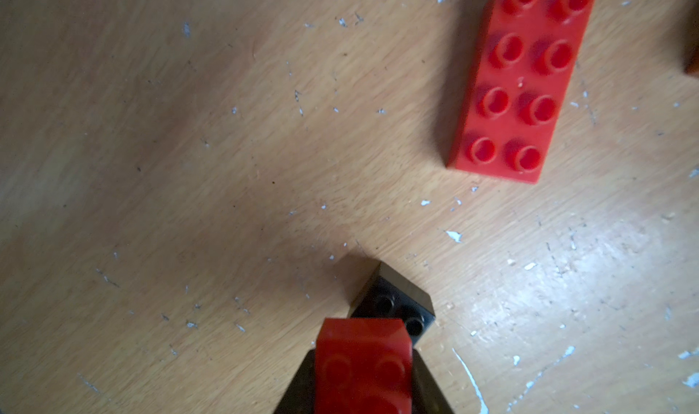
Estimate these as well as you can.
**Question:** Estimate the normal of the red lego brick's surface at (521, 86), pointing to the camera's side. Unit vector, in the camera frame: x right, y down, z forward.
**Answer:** (-0.22, 0.11, -0.97)

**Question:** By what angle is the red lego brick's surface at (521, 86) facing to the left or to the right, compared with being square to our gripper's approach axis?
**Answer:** Left by 11 degrees.

